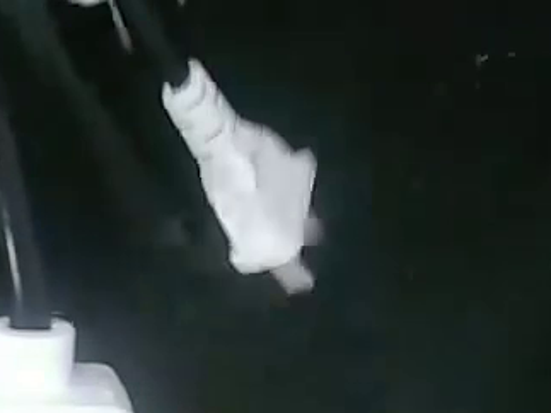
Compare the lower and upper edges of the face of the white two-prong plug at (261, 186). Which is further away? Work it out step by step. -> Normal (right, down, forward): [0.52, 0.19, -0.83]
Result: Lower
